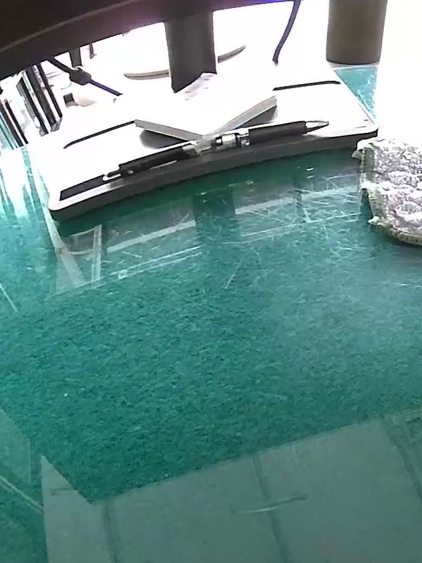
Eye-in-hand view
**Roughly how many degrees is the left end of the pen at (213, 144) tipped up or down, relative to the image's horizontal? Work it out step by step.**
Ends: left (101, 176); right (328, 123)
Result: down by 13°

